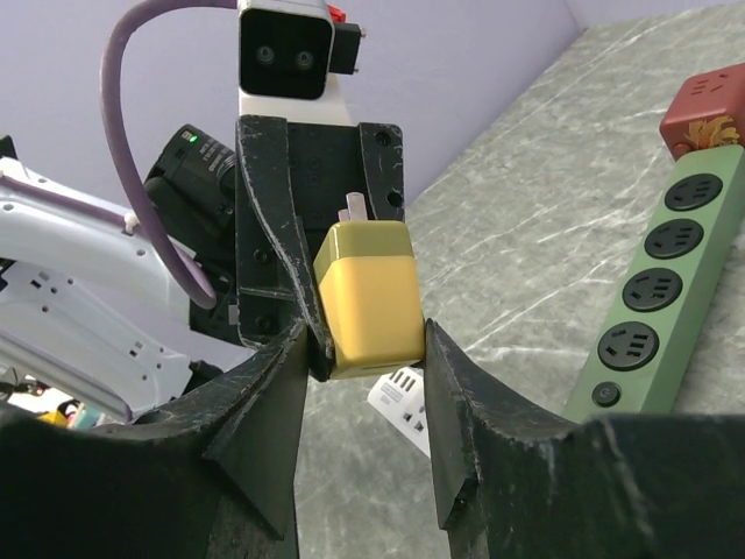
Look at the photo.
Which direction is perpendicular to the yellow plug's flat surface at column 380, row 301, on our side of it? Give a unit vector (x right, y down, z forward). (0.21, -0.17, -0.96)
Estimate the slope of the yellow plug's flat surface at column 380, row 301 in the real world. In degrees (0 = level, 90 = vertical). 68 degrees
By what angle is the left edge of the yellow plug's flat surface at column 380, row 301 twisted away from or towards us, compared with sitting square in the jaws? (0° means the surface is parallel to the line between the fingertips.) 14 degrees towards
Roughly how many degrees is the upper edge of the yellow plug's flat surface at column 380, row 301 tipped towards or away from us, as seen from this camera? 7 degrees away
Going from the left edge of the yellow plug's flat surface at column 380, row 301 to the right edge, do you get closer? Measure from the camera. no
